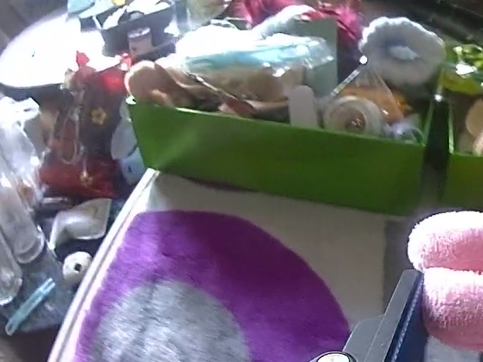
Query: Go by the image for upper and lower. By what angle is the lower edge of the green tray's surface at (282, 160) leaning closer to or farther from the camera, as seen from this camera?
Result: 40 deg farther.
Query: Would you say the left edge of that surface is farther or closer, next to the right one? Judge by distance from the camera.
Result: Farther.
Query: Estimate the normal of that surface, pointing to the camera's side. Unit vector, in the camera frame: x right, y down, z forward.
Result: x=-0.41, y=0.64, z=-0.65
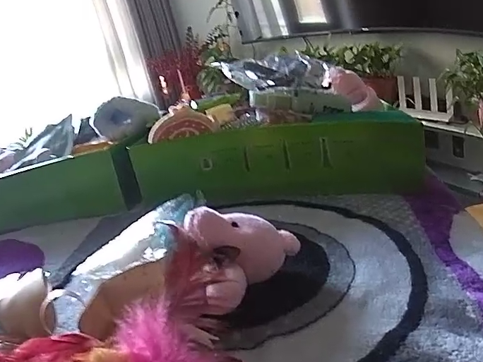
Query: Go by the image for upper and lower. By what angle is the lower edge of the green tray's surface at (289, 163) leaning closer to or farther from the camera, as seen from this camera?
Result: 13 deg farther.
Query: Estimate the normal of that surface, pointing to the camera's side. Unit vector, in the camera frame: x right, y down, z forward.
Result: x=-0.12, y=0.27, z=-0.96
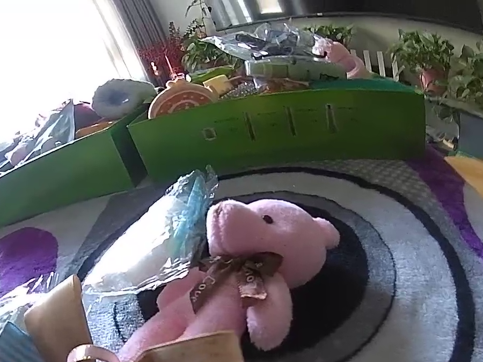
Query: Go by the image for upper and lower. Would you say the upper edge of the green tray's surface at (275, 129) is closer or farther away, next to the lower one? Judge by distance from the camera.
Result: Closer.
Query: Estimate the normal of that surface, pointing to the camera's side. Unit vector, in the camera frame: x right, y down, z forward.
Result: x=-0.05, y=0.41, z=-0.91
